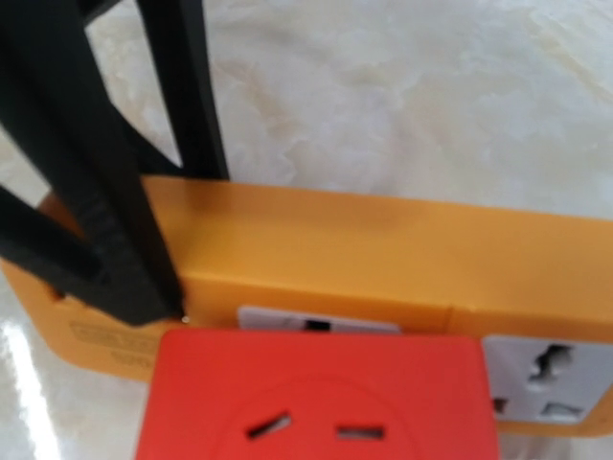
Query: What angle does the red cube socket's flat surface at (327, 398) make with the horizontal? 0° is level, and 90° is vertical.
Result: 16 deg.
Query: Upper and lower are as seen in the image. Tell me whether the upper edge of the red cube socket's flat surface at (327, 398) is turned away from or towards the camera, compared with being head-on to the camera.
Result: Away from the camera.
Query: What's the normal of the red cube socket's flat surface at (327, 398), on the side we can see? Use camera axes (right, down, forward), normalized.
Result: [-0.02, -0.69, -0.72]
